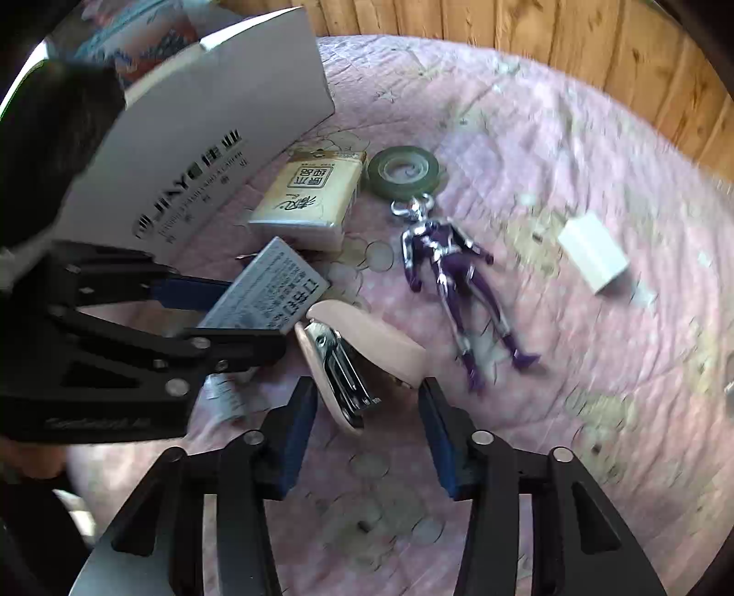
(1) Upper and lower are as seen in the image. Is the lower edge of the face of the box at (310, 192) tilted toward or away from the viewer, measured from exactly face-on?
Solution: toward
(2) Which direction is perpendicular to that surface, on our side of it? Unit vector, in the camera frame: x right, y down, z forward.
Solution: x=-0.04, y=-0.50, z=-0.86
